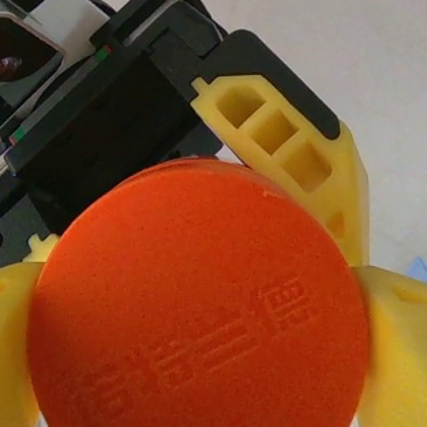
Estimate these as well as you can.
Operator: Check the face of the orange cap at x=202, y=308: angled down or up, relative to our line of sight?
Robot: Down.
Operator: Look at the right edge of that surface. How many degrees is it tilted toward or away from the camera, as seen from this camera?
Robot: 1 deg away.
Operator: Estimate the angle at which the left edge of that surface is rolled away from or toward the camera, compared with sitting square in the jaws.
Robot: 0 deg.
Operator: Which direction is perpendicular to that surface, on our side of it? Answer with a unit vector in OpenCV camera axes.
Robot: (0.04, 0.10, -0.99)
